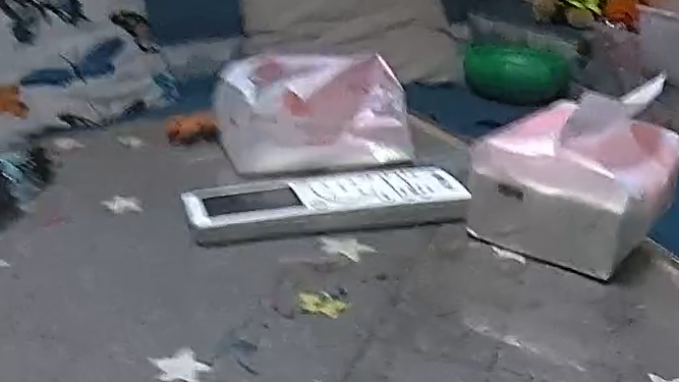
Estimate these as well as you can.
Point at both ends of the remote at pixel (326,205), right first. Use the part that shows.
(468,191) and (185,223)
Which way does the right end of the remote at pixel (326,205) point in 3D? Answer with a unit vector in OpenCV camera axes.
(0.95, -0.11, 0.29)
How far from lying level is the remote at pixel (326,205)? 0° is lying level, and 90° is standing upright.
1°
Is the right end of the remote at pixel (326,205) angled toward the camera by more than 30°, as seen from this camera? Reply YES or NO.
NO
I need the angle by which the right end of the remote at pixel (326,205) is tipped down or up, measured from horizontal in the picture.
up by 6°
